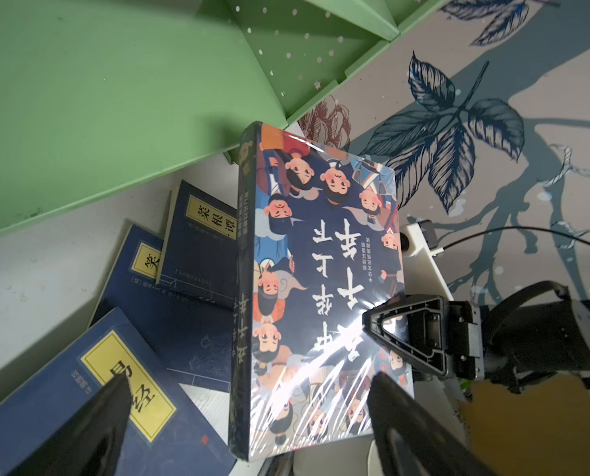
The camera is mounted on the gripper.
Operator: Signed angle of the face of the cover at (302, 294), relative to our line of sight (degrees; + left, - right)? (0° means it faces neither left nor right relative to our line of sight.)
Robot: -37
